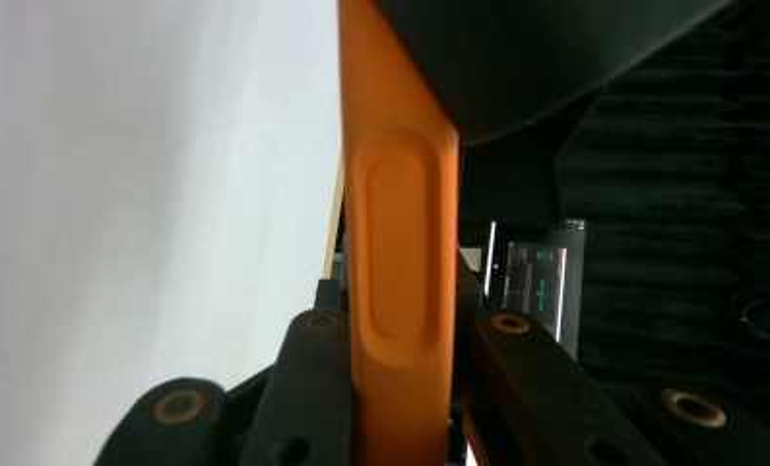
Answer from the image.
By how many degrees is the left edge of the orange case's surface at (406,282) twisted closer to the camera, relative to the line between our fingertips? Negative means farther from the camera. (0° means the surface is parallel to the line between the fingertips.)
-1
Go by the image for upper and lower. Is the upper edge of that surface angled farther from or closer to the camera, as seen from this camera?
closer
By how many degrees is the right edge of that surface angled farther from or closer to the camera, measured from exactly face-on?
farther by 6 degrees
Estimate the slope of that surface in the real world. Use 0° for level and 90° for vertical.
75 degrees
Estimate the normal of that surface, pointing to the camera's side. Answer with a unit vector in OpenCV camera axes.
x=0.05, y=0.27, z=-0.96
